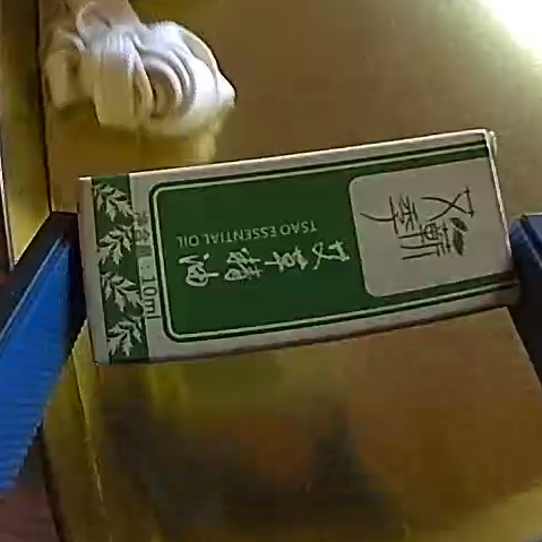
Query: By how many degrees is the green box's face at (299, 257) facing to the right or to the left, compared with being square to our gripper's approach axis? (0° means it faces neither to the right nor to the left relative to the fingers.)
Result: 0 deg.
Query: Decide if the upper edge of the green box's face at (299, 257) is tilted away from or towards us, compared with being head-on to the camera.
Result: Away from us.
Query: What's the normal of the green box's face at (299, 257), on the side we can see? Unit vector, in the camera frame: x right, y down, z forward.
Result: x=-0.02, y=-0.16, z=-0.99
